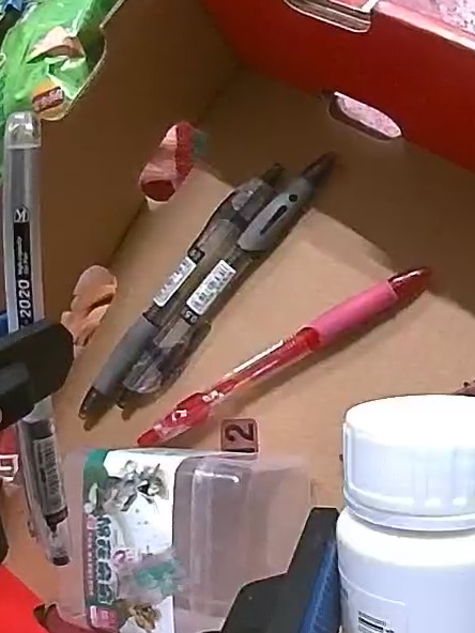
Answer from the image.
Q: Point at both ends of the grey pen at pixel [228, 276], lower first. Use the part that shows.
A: [131, 405] and [331, 153]
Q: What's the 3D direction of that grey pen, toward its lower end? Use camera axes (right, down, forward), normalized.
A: [-0.62, 0.78, 0.13]
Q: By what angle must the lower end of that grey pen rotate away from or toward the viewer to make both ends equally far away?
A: Turn it toward the viewer by 5°
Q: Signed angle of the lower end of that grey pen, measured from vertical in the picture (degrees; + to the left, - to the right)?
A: 38
